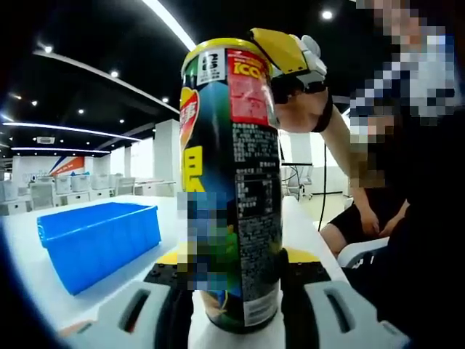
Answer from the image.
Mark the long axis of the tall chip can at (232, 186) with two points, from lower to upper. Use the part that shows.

(242, 332) and (225, 38)

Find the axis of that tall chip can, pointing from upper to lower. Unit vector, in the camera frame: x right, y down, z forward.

[0.06, 1.00, -0.01]

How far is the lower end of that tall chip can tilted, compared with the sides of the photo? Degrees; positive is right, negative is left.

3

